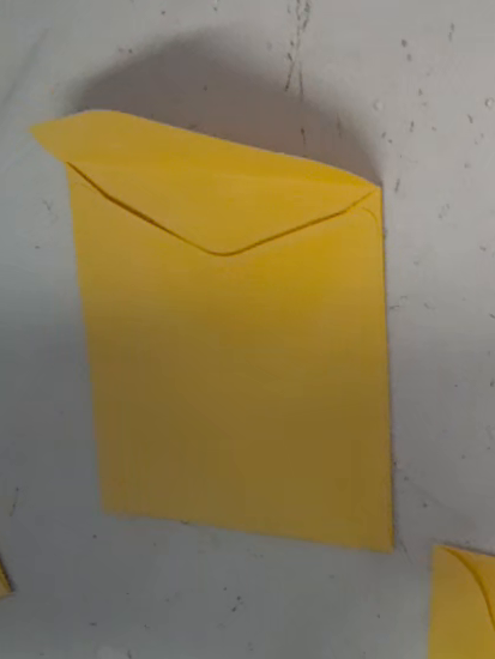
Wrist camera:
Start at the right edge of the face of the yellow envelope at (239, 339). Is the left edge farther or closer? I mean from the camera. Farther
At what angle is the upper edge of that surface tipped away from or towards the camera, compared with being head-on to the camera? 13° towards
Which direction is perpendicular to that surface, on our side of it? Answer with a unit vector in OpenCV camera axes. x=-0.66, y=0.16, z=-0.74
